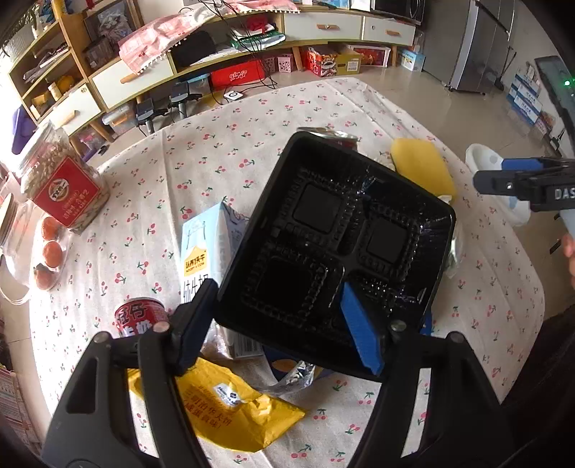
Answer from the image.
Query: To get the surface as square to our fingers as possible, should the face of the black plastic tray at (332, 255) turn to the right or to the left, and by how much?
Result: turn it to the right by 2 deg
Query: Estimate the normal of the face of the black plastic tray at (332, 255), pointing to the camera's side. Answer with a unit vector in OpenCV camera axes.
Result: [0.01, -0.06, -1.00]
